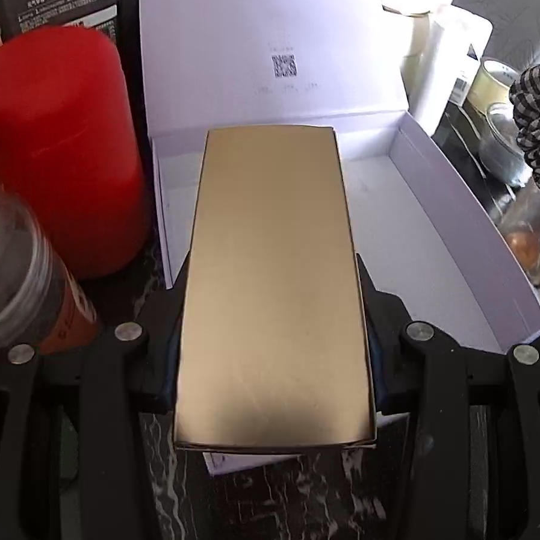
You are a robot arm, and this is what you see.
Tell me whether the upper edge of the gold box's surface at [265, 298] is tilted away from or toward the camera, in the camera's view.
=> away from the camera
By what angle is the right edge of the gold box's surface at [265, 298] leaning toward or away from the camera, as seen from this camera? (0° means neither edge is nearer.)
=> 0 degrees
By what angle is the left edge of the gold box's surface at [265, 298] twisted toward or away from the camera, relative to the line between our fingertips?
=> 1 degree away from the camera
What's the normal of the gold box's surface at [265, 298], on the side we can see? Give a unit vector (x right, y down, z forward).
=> x=0.00, y=-0.43, z=-0.90
